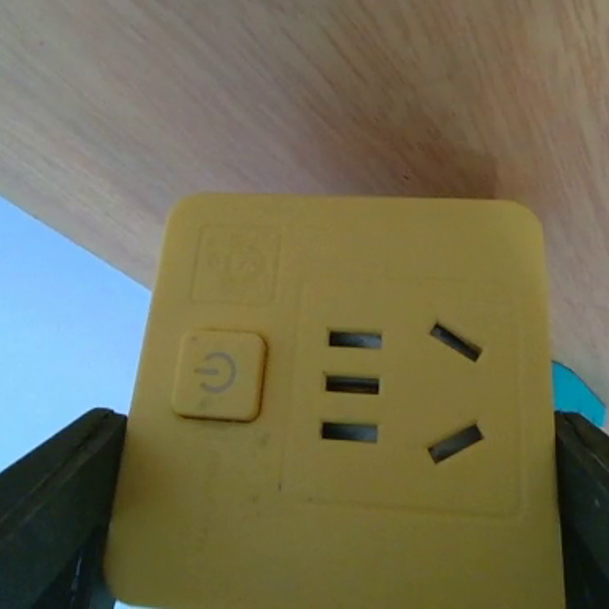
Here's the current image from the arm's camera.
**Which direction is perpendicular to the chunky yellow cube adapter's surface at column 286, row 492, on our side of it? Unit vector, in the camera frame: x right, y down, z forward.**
x=-0.11, y=-0.28, z=-0.95

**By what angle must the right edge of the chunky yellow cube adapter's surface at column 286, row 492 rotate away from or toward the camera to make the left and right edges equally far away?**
Turn it away from the camera by 8 degrees

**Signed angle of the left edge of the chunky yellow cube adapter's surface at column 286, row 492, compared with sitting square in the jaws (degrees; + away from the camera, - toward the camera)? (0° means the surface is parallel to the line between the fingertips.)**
4

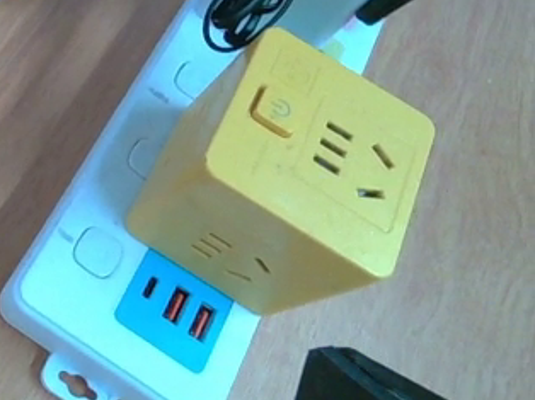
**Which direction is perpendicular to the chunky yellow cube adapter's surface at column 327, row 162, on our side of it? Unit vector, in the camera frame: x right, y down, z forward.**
x=0.53, y=-0.33, z=-0.78

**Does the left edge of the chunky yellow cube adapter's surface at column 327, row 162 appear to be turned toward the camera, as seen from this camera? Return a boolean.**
True

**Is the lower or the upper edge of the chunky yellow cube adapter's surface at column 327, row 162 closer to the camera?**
Lower

